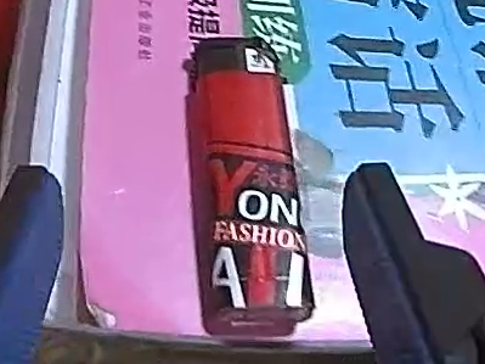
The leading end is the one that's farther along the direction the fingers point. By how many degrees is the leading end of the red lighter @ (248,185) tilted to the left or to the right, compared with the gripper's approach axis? 5 deg to the left
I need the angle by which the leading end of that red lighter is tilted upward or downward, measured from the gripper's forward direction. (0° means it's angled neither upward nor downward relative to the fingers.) 32 deg upward
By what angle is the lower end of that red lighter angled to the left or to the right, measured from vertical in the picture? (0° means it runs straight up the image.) 7 deg to the right
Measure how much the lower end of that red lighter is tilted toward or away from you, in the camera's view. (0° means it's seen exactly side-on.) 28 deg toward me
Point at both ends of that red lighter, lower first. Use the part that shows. (267,333) and (229,36)
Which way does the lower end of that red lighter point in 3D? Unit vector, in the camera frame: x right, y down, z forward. [0.11, 0.88, -0.46]
